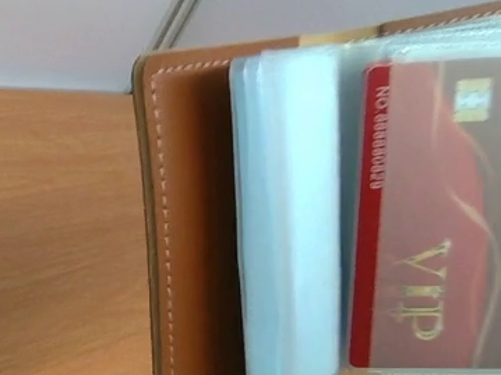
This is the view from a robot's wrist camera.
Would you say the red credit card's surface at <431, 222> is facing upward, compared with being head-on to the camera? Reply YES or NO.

NO

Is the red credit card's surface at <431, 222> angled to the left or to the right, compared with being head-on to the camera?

right

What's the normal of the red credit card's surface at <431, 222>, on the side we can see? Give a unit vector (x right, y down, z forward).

[0.12, 0.09, -0.99]

